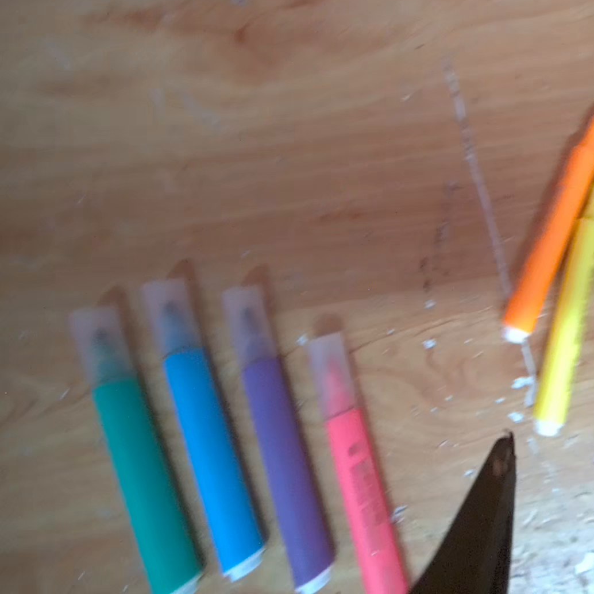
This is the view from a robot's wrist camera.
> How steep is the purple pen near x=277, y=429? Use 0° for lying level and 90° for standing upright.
1 deg
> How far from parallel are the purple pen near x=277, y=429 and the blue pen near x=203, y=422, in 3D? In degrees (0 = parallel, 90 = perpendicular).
3 deg
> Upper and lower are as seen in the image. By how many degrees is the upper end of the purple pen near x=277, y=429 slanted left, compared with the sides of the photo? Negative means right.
15
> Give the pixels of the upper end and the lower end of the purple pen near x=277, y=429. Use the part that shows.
x=238, y=286 and x=320, y=588
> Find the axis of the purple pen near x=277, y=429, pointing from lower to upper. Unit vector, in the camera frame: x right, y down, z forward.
x=-0.28, y=-0.93, z=0.24
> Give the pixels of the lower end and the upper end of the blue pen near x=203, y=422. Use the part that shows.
x=246, y=574 and x=161, y=279
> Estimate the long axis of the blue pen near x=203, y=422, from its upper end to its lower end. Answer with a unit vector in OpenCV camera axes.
x=0.31, y=0.91, z=-0.27
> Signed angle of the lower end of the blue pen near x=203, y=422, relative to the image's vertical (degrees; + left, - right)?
-16
